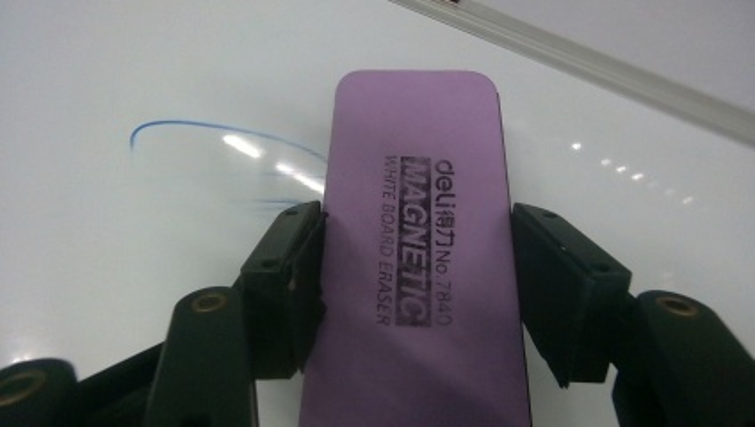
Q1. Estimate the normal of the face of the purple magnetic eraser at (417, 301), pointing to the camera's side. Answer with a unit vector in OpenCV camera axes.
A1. [-0.05, -0.36, -0.93]

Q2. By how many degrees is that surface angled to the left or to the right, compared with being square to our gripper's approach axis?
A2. 4° to the left.

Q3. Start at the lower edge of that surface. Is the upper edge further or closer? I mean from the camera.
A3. Further.

